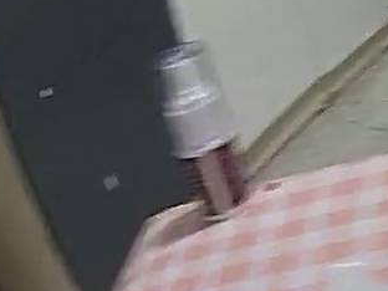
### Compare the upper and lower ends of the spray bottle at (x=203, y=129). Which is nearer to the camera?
upper

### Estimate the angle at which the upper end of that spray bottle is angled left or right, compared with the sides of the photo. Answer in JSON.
{"direction": "left", "degrees": 16}

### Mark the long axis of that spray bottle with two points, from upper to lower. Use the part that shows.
(x=180, y=43) and (x=229, y=213)

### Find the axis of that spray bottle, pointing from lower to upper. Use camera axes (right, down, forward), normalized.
[-0.33, -0.92, -0.23]

